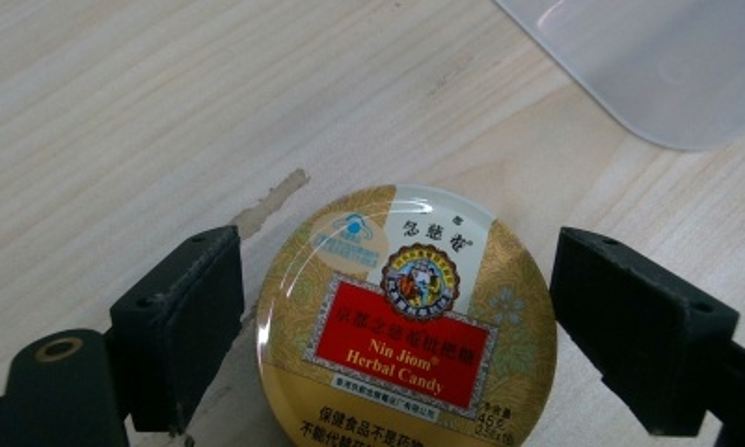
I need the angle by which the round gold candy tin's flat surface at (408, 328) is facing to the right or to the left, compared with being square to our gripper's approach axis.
0 deg
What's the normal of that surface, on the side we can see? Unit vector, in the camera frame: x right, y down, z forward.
(0.03, -0.22, -0.98)
